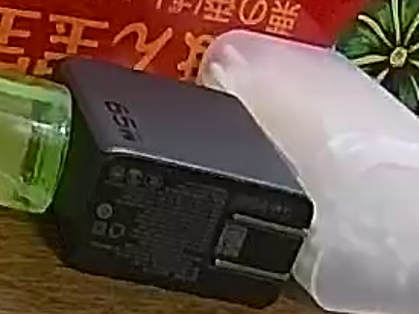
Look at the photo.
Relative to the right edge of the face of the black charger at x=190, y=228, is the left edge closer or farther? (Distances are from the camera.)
Closer
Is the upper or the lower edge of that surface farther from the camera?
The lower edge
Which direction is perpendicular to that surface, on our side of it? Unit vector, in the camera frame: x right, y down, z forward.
x=0.35, y=0.40, z=-0.85
